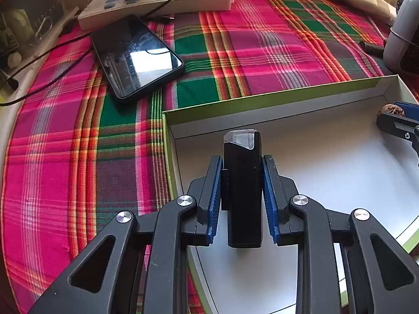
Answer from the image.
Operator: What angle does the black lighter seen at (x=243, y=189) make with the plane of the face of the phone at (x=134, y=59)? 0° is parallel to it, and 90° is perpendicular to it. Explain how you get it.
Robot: Ends: lower (x=245, y=248); upper (x=241, y=129)
Axis, upper to lower (right, down, forward): x=-0.01, y=0.99, z=-0.17
Other normal: x=-0.03, y=-0.38, z=-0.92
Result: 13 degrees
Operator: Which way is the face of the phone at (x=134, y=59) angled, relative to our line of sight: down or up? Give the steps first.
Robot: Normal (right, down, forward): x=-0.03, y=-0.38, z=-0.92
Result: Up
